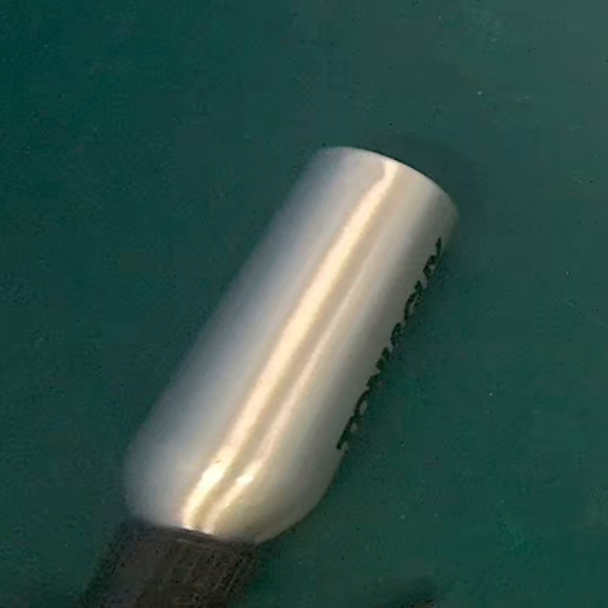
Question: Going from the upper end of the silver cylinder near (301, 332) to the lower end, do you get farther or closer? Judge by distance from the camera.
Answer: Closer

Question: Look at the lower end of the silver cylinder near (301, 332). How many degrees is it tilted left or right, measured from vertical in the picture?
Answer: Left by 25°

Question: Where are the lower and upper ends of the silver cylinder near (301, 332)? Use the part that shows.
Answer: (204, 536) and (385, 157)

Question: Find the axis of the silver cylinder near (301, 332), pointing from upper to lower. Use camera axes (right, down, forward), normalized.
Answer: [-0.35, 0.91, -0.24]

